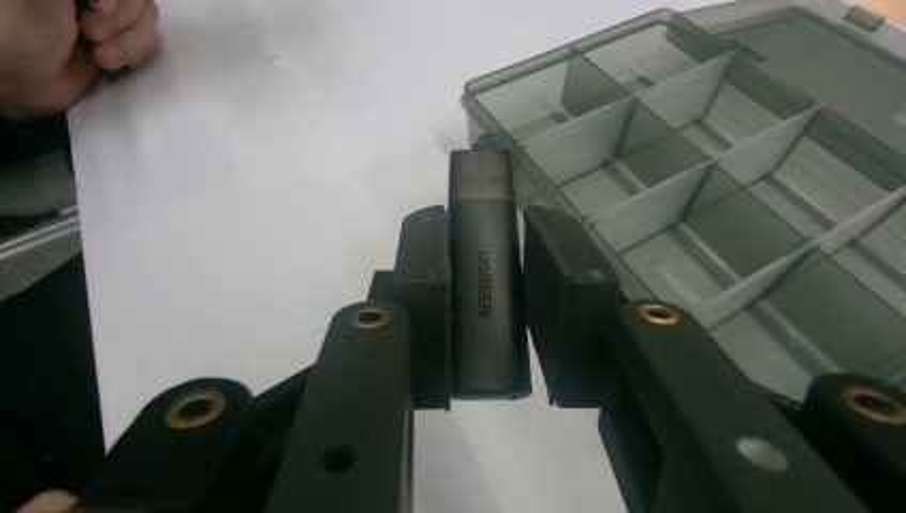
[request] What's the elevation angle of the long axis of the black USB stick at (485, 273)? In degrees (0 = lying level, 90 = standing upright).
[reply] 2°
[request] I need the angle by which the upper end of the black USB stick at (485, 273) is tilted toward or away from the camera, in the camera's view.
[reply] 31° away
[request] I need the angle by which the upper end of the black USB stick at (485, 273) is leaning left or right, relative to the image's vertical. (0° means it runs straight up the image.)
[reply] 2° left
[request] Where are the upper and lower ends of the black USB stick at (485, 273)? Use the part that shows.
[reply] (480, 150) and (490, 398)
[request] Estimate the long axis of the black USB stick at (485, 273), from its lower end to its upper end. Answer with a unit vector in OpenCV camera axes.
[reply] x=0.00, y=-0.86, z=0.51
